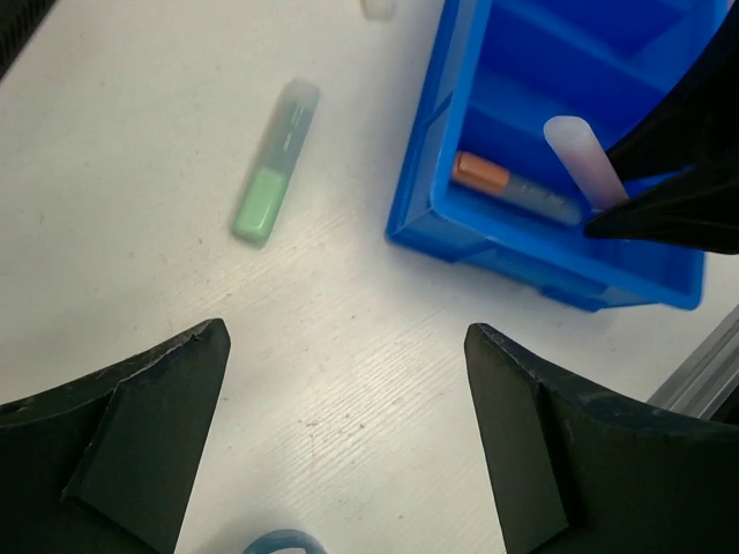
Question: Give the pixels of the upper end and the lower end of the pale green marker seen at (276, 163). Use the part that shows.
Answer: (307, 82) and (247, 240)

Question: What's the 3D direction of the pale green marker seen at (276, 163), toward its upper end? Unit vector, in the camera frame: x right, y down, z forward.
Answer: x=0.24, y=-0.91, z=0.34

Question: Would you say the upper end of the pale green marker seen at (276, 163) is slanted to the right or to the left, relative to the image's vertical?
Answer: To the right.

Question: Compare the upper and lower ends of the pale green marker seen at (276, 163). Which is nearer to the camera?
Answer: The lower end.

